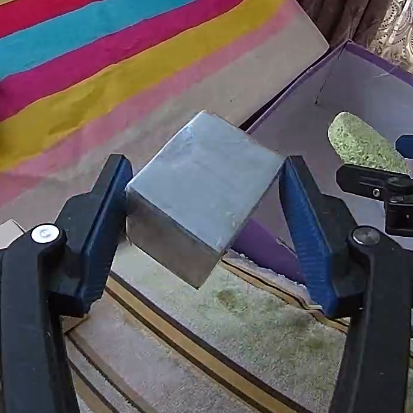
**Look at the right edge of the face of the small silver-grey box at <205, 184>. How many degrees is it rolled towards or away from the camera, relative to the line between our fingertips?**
8 degrees away

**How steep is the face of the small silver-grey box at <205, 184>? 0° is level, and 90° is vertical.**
3 degrees

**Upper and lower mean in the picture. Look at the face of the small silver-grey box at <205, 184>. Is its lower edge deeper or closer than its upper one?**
closer

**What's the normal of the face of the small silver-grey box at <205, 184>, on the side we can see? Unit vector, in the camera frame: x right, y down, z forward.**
[0.16, -0.46, -0.87]

